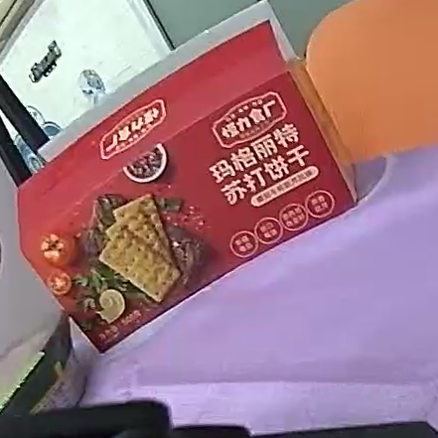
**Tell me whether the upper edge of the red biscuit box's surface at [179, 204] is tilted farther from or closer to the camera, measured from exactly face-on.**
Closer to the camera.

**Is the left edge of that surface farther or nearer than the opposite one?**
Farther.

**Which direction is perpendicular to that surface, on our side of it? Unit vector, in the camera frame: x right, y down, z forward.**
x=-0.17, y=0.29, z=-0.94

